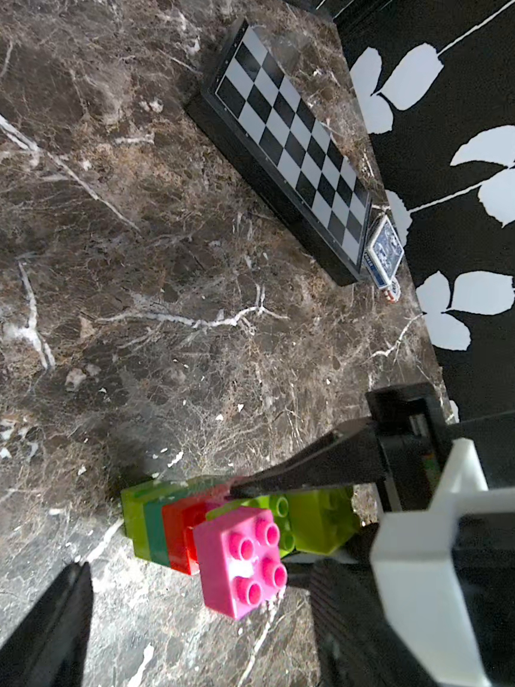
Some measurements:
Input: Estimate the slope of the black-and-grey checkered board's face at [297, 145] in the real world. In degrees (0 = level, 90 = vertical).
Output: 0°
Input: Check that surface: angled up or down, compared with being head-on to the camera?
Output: Up
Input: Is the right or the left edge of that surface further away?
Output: The right edge
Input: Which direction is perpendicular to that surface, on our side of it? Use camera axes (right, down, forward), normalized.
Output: x=0.73, y=-0.19, z=-0.66
